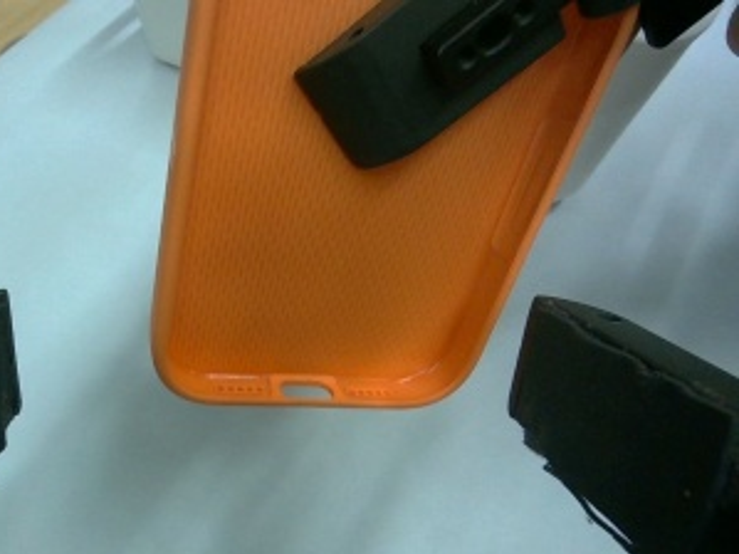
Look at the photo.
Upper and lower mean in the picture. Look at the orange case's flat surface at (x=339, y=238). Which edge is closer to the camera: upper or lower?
The upper edge
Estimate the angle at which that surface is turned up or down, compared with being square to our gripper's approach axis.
Down by 9°
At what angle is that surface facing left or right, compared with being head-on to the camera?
Right by 20°
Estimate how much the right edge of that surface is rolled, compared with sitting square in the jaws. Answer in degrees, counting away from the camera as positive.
7
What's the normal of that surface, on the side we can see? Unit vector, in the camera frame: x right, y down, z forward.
(0.36, 0.41, -0.84)
